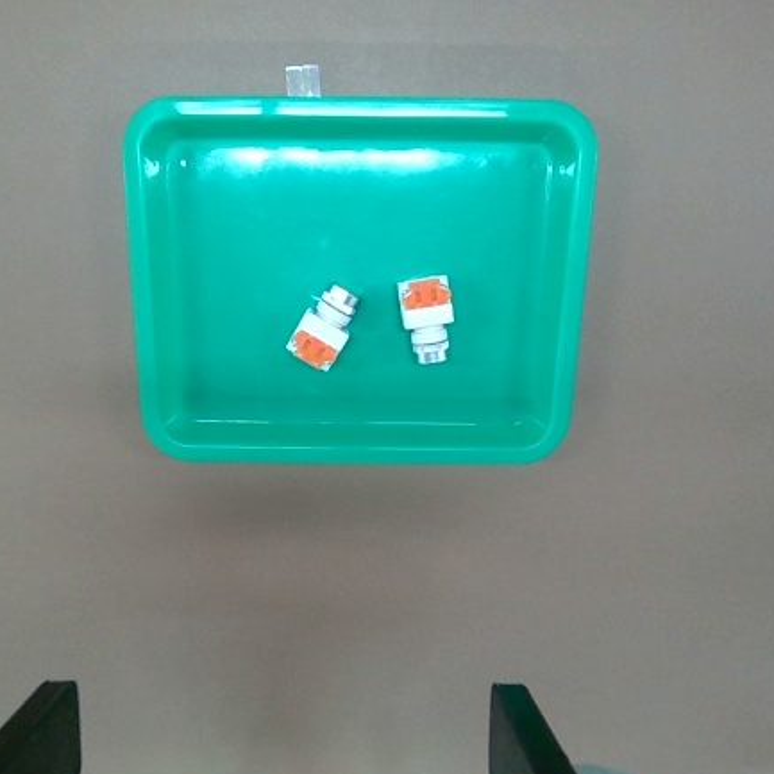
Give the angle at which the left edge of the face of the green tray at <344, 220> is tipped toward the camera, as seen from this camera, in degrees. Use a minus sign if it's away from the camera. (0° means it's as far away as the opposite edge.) 1
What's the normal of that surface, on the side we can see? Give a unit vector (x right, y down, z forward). x=0.07, y=0.22, z=-0.97
